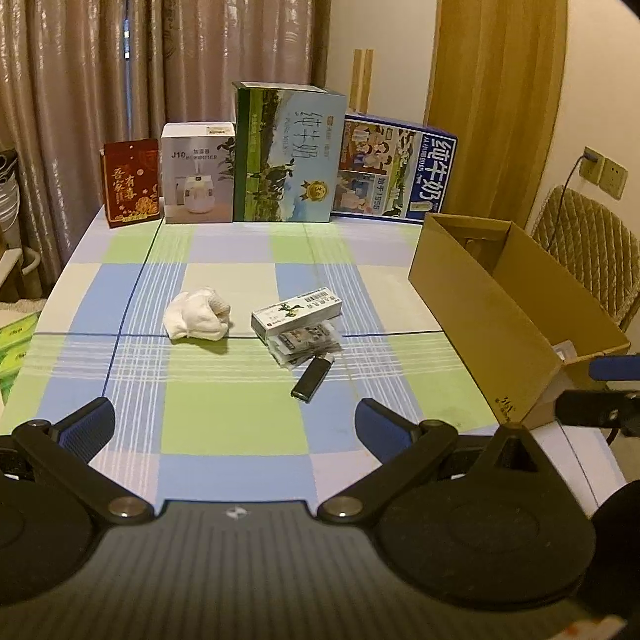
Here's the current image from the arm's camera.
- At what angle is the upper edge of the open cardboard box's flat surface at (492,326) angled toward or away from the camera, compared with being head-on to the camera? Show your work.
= Normal (right, down, forward): [-0.96, 0.08, -0.27]
Result: toward by 8 deg
